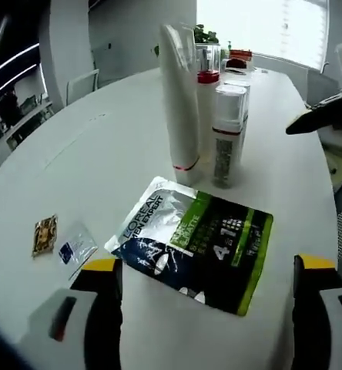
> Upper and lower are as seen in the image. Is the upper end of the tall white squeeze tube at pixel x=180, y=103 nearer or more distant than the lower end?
Nearer
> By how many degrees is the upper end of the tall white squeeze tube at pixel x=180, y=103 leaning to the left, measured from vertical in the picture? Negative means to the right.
4
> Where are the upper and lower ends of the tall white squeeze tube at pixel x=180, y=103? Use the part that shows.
x=176, y=23 and x=188, y=185
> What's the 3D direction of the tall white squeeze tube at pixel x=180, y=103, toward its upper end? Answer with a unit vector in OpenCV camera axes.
x=-0.15, y=-0.67, z=-0.73
